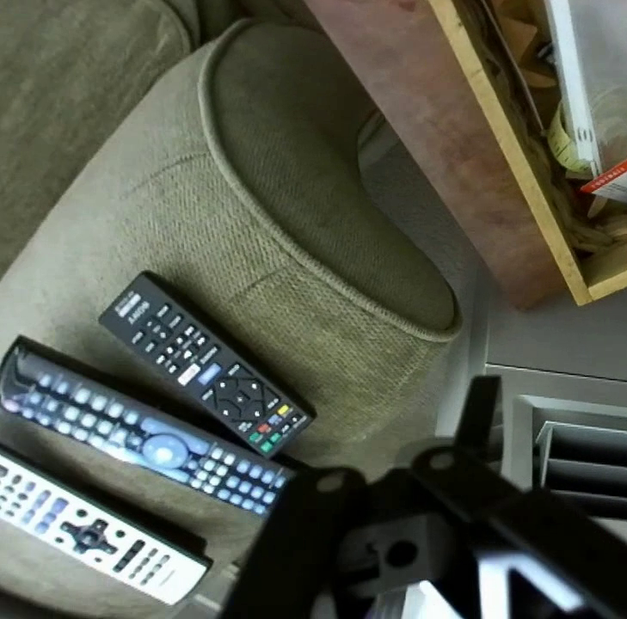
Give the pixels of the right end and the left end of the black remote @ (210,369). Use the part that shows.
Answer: (292,440) and (119,290)
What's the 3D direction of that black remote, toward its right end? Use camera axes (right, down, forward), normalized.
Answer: [0.71, 0.70, -0.06]
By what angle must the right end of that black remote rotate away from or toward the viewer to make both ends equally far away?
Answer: Turn it away from the viewer by 5 deg
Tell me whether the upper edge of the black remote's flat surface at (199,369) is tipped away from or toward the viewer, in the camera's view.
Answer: Toward
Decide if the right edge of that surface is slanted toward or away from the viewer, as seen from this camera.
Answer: Toward
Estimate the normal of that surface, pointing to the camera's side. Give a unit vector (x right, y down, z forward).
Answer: [-0.27, 0.21, -0.94]
